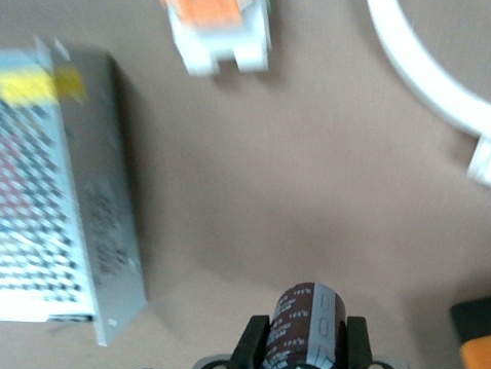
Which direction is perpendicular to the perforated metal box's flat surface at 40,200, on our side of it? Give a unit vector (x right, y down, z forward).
x=-0.26, y=0.21, z=-0.94
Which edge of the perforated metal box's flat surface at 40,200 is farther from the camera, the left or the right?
the left edge
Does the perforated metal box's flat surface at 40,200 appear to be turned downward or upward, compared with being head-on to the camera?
downward
